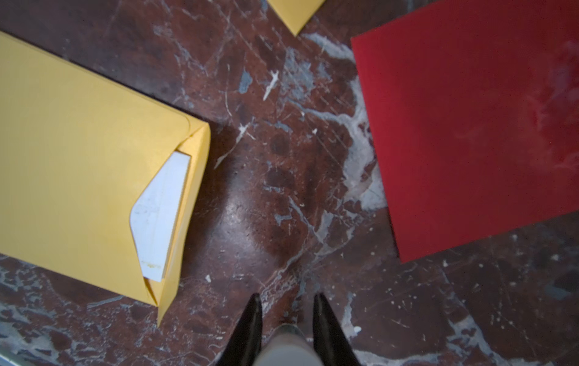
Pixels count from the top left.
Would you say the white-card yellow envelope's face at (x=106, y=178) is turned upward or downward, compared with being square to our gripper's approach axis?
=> Up
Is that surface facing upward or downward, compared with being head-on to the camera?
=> Down
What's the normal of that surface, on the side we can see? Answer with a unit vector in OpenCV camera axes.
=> [-0.02, 0.28, -0.96]
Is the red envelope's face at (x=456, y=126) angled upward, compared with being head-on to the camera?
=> Nope
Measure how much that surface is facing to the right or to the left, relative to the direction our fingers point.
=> Left by 2 degrees
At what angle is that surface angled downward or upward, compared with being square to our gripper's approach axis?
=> Up by 7 degrees
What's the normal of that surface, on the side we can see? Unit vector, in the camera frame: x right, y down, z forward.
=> [-0.02, 0.32, -0.95]
